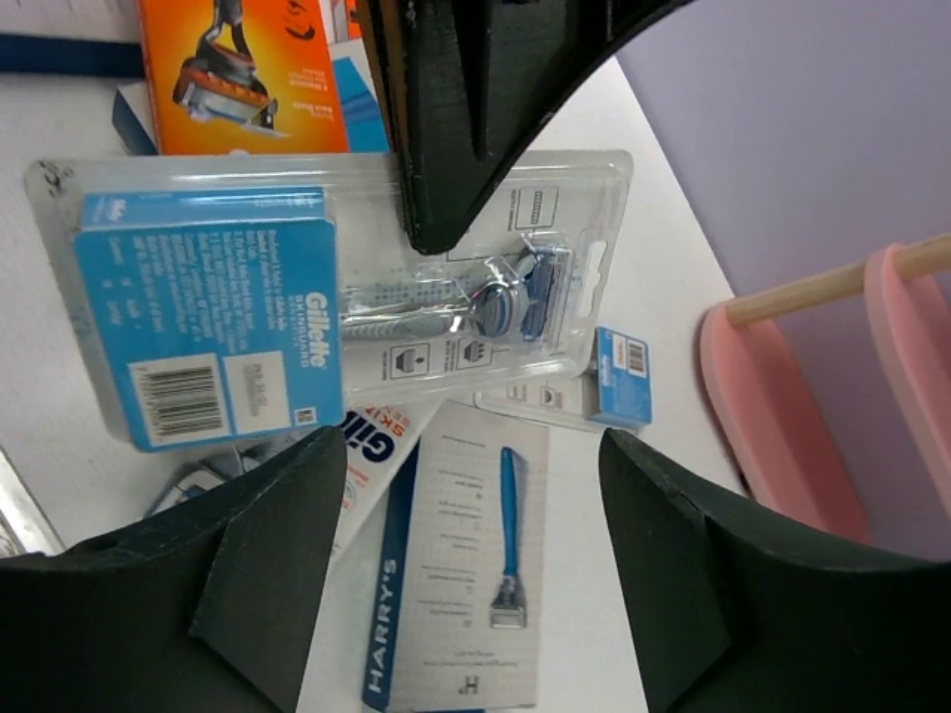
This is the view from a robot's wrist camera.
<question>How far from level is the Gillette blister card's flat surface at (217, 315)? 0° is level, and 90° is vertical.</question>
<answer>50 deg.</answer>
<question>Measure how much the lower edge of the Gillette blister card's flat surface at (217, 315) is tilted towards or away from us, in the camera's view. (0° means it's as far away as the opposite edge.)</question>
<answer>Away by 32 deg.</answer>
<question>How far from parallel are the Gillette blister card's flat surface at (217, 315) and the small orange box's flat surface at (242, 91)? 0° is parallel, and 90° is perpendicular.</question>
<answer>49 deg.</answer>
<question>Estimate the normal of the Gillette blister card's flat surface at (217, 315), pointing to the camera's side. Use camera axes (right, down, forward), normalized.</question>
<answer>x=0.34, y=0.58, z=-0.74</answer>
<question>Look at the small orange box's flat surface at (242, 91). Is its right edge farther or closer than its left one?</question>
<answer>Farther.</answer>
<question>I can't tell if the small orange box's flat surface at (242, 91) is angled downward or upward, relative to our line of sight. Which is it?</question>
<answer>Up.</answer>
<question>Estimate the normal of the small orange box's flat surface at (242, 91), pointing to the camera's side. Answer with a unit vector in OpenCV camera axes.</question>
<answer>x=0.57, y=-0.22, z=-0.79</answer>
